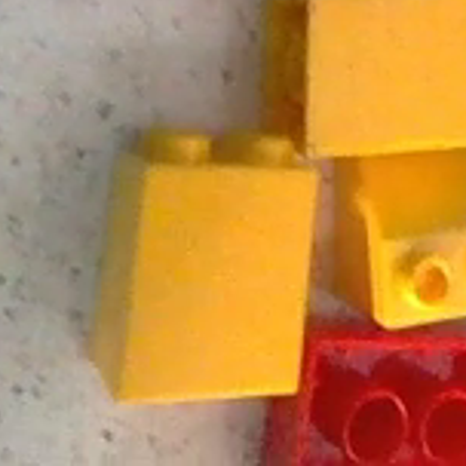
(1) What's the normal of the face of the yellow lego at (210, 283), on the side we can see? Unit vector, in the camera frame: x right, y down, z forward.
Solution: (0.23, 0.13, -0.97)
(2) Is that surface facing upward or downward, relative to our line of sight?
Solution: downward
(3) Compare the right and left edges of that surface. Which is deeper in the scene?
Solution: the right edge
